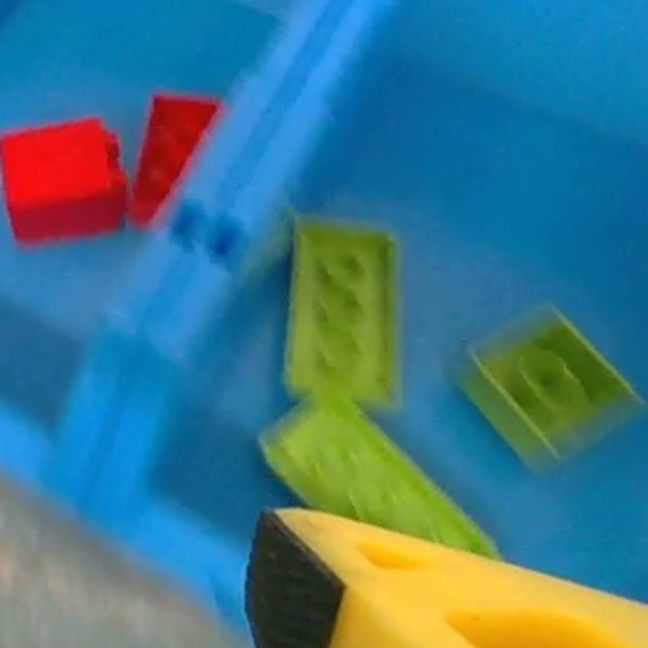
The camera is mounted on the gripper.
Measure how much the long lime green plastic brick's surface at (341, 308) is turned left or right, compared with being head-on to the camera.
Right by 12 degrees.

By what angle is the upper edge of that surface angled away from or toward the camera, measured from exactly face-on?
Away from the camera by 28 degrees.

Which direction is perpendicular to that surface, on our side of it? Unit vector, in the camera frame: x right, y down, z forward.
(0.18, -0.44, -0.88)

